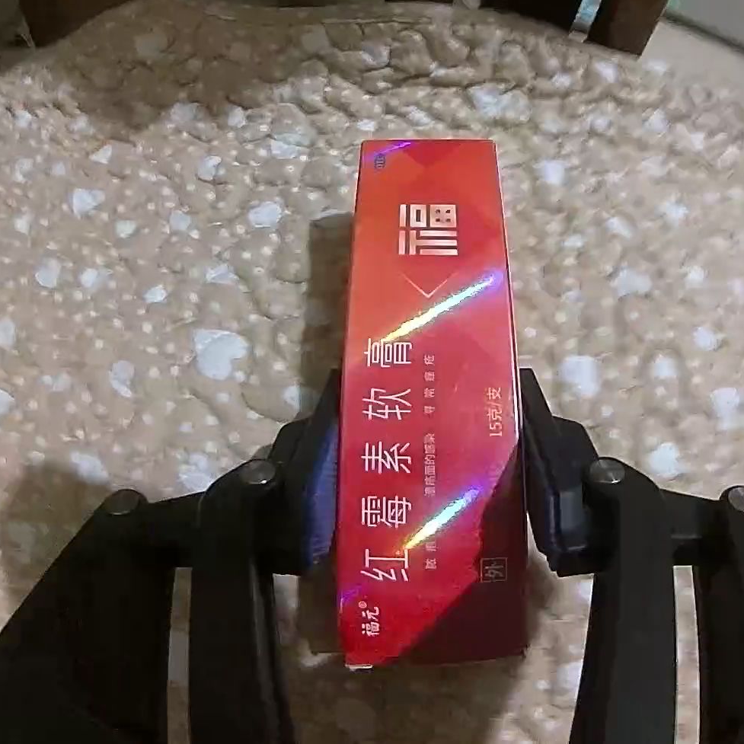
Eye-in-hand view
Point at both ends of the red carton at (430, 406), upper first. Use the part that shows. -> (429, 139) and (432, 668)
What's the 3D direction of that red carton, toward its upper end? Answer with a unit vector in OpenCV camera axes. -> (0.04, -0.97, 0.26)
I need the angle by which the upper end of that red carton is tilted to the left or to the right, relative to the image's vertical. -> 0°.
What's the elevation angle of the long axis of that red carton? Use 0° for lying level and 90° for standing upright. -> 5°.
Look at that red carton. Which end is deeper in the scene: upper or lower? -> The upper end.
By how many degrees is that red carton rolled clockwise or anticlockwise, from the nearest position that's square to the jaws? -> 0°.
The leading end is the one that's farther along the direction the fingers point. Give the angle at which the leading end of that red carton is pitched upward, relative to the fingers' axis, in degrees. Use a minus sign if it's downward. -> 46
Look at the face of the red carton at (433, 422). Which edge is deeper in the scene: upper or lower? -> The upper edge.
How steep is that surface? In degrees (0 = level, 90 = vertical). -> 7°.
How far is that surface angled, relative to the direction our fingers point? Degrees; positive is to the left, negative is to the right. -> -1
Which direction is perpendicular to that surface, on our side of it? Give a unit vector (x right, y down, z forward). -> (-0.09, -0.26, -0.96)
